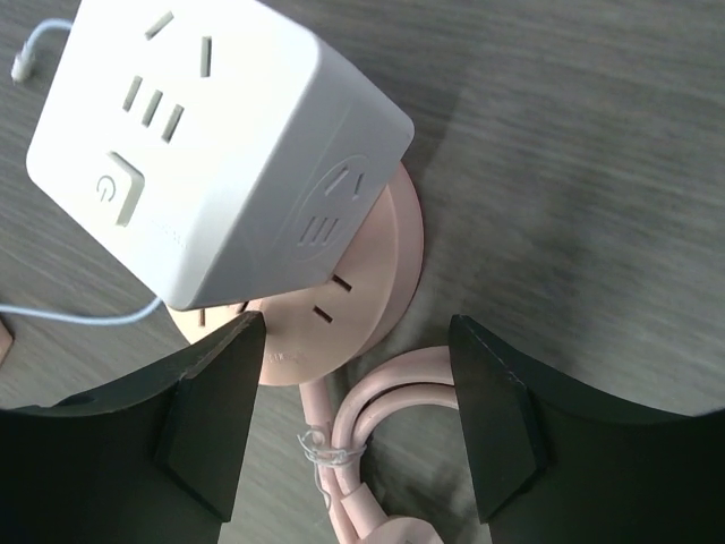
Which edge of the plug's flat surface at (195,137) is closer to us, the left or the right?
Right.
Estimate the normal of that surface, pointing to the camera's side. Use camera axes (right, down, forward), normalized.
[-0.32, 0.10, -0.94]
